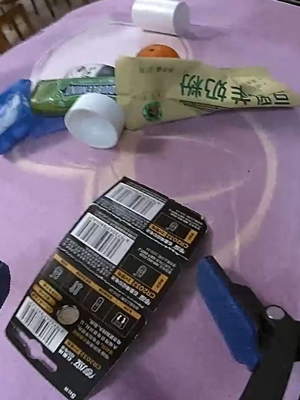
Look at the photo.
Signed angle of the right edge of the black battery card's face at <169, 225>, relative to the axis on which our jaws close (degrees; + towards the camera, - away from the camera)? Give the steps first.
Normal (right, down, forward): [0.01, -0.51, -0.86]
Line between the fingertips: [0.98, 0.00, 0.19]
Result: 9
